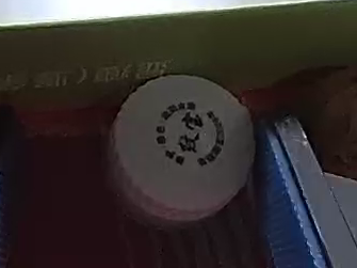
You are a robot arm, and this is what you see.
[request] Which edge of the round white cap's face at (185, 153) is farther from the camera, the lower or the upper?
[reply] Upper.
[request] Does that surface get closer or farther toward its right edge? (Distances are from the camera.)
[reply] Farther.
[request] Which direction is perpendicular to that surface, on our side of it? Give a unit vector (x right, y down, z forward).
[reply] x=0.15, y=-0.23, z=-0.96
